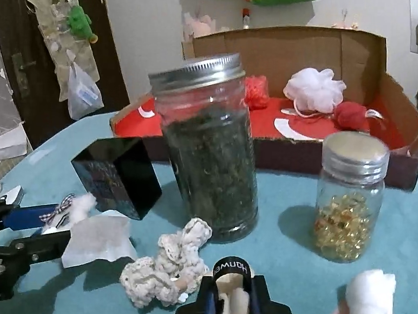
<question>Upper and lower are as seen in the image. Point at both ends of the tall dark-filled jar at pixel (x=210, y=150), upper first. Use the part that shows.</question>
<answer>(x=192, y=60) and (x=229, y=241)</answer>
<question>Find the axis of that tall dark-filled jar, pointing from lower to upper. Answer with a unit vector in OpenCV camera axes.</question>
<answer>(-0.19, -0.88, -0.43)</answer>
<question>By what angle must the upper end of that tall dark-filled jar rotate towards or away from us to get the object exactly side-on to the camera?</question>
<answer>turn it 28 degrees away from us</answer>
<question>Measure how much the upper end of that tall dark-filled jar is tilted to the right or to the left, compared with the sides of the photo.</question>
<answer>12 degrees to the left</answer>
